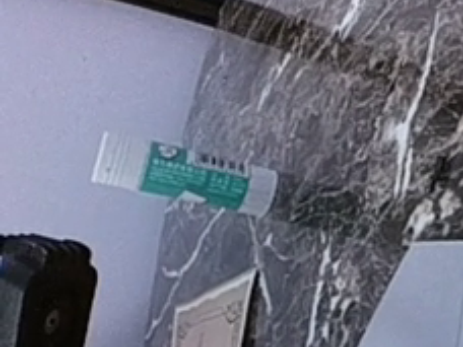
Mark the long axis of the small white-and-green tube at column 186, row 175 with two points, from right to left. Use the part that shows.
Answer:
column 273, row 197 and column 97, row 155
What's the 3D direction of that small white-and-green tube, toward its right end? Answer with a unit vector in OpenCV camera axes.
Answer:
[0.94, 0.27, 0.22]
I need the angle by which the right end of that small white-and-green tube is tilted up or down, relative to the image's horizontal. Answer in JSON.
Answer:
{"direction": "down", "degrees": 13}
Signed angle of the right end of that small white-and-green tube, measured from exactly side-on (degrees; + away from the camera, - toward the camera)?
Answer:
10
